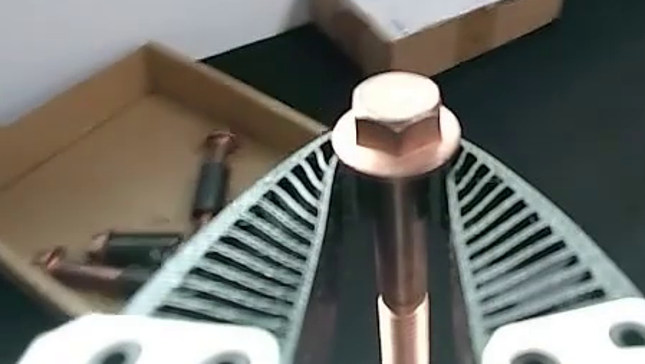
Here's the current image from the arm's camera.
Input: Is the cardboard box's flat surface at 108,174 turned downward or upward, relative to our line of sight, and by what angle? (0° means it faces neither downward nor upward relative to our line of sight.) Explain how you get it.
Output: Normal (right, down, forward): (-0.01, -0.61, -0.79)
Result: 40 degrees up
